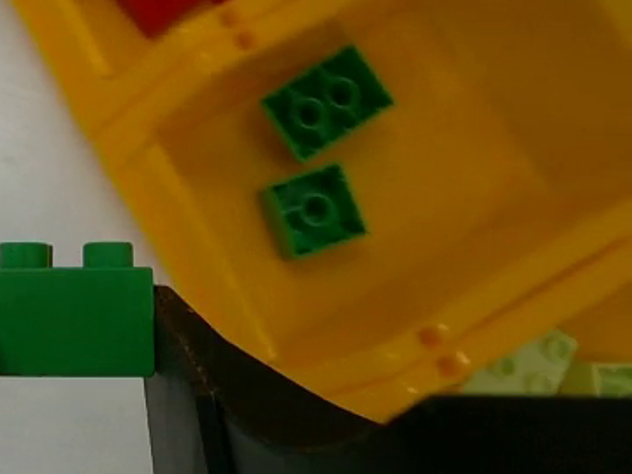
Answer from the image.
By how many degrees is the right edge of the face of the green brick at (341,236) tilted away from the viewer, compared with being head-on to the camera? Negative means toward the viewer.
15
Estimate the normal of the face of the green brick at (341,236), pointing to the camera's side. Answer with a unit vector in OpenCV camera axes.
x=0.23, y=-0.13, z=-0.96
